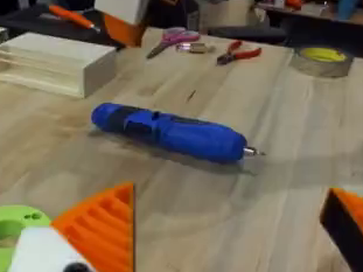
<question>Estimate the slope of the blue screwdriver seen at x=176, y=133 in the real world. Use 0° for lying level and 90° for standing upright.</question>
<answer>1 deg</answer>
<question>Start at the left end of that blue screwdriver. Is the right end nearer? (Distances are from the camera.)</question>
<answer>yes</answer>
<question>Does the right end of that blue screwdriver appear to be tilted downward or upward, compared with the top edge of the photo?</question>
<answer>down</answer>
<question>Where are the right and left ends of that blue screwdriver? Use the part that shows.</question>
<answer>x=262, y=155 and x=93, y=111</answer>
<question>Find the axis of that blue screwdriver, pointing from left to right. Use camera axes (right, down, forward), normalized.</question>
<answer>(0.91, 0.24, -0.32)</answer>
